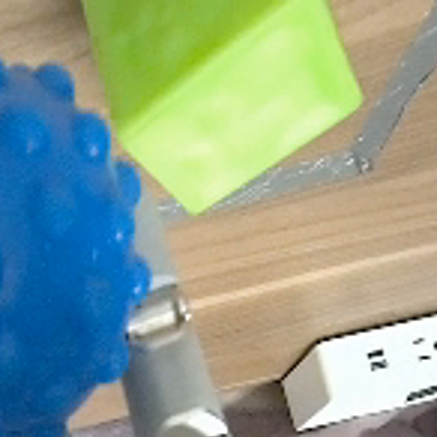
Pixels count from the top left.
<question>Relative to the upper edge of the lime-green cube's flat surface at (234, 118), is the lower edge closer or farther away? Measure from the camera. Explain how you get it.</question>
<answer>Normal (right, down, forward): x=0.30, y=0.80, z=-0.52
Result: Farther away</answer>
